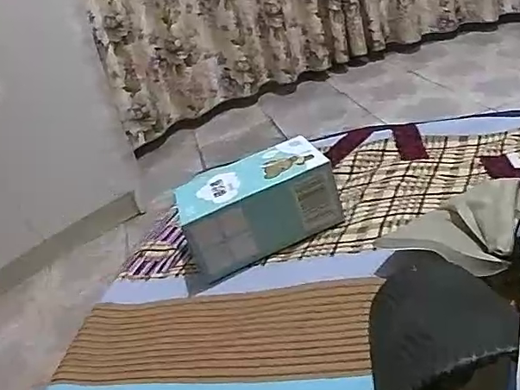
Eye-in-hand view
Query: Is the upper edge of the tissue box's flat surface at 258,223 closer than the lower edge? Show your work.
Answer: Normal (right, down, forward): x=0.18, y=0.28, z=-0.94
Result: Yes
